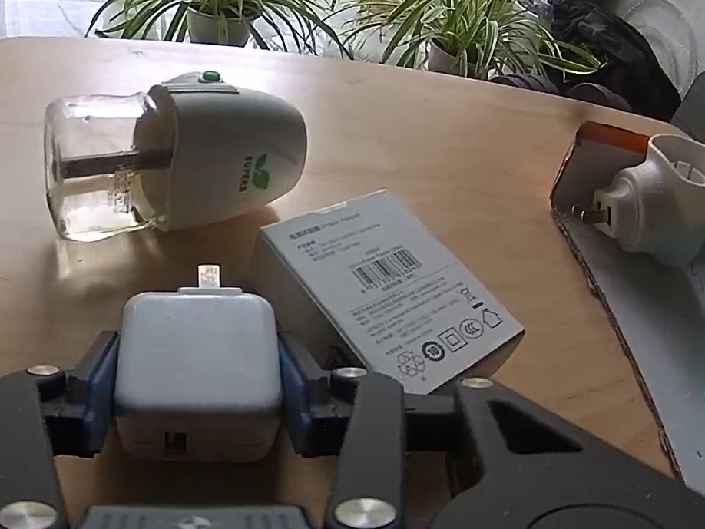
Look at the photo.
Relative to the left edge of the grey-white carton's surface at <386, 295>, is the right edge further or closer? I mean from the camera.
Further
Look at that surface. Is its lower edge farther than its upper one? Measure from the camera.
No
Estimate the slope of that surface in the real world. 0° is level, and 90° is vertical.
1 degree
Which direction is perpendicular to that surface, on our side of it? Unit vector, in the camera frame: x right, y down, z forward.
(0.27, -0.68, -0.68)
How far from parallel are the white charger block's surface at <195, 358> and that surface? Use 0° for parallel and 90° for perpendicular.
4 degrees
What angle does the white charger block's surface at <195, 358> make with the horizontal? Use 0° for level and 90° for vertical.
5 degrees
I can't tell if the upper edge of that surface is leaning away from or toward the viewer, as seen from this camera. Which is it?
Away from the viewer
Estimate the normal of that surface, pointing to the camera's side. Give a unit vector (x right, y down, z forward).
(0.19, -0.69, -0.70)
